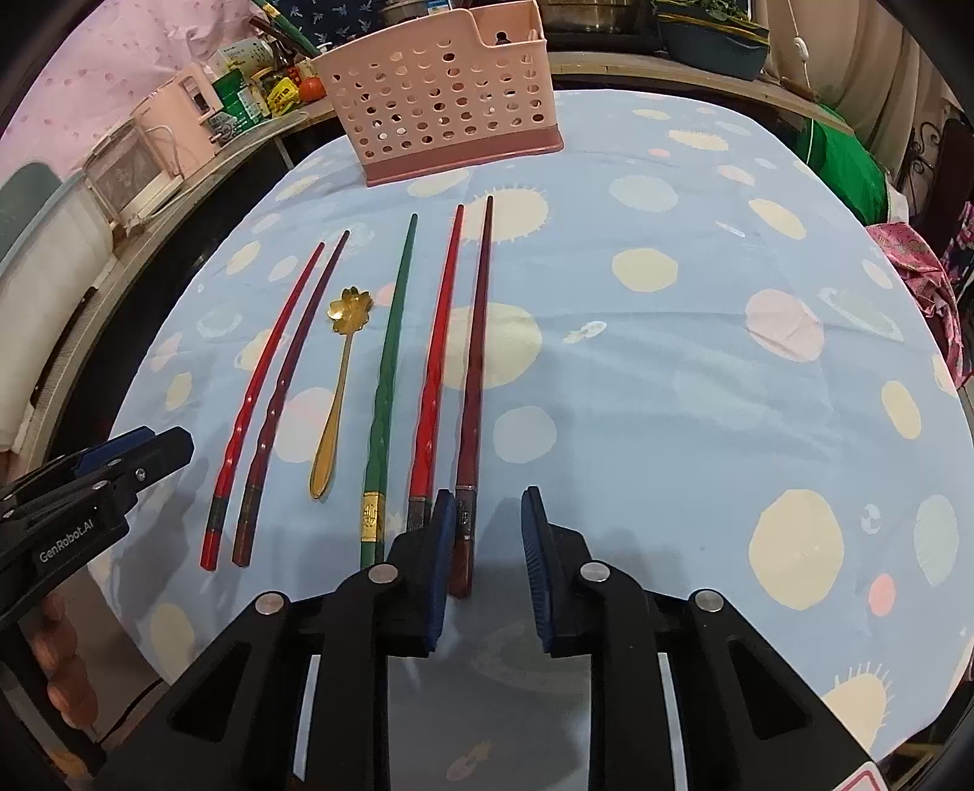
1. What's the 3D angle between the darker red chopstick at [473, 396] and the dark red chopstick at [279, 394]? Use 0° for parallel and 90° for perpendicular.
1°
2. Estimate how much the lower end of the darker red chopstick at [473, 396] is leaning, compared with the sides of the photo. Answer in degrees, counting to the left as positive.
4
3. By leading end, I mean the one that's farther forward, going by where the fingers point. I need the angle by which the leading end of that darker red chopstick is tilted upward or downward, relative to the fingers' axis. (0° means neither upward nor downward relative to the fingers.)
46° up
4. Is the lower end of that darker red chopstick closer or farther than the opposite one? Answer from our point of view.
Closer
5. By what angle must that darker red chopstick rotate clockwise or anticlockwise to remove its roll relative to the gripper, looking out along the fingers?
Turn it 3° anticlockwise
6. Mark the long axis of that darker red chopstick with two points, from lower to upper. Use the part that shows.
[460, 597] and [489, 195]
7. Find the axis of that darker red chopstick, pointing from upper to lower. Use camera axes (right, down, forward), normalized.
x=-0.04, y=0.85, z=-0.52
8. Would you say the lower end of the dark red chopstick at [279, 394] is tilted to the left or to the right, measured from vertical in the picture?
Left
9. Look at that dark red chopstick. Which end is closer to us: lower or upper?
Lower
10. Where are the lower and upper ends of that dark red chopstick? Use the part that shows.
[240, 566] and [348, 230]
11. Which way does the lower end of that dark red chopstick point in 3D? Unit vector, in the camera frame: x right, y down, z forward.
x=-0.03, y=0.85, z=-0.52
